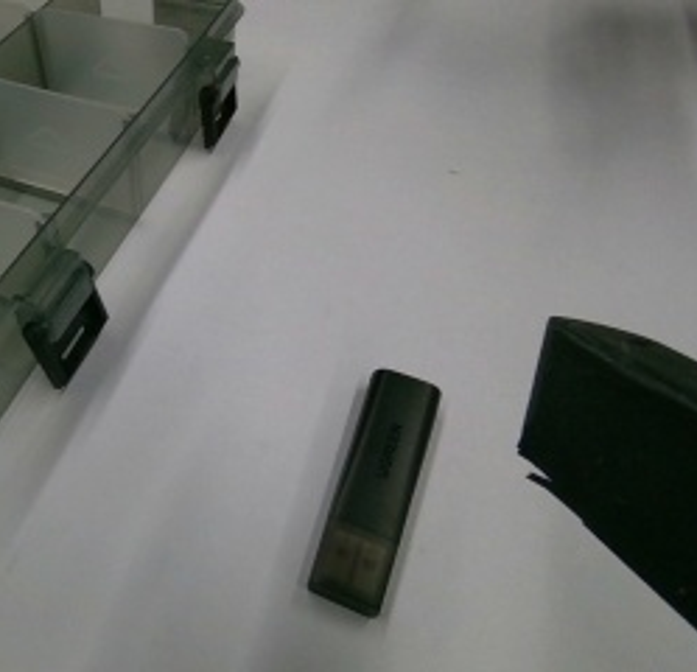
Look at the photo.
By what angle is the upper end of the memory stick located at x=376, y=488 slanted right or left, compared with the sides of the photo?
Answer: Right by 16 degrees
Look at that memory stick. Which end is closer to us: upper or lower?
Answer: The lower end
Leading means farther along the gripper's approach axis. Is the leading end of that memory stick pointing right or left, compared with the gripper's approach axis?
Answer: Right
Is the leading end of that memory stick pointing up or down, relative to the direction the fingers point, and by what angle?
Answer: Up by 37 degrees
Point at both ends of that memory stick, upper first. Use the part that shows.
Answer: x=408, y=375 and x=342, y=606
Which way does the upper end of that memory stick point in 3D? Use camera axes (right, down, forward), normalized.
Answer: [0.26, -0.74, 0.62]
